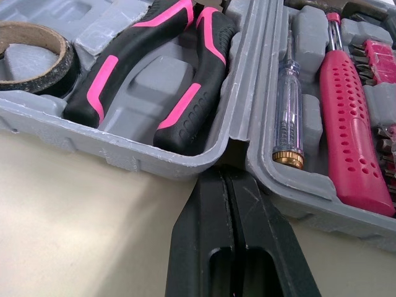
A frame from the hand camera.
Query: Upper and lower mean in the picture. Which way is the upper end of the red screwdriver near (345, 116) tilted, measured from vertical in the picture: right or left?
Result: left
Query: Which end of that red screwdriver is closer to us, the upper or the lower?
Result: the lower end
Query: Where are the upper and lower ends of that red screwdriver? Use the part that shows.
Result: (328, 14) and (361, 216)
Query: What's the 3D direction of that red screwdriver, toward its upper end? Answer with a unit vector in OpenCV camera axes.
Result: [0.23, -0.79, 0.57]
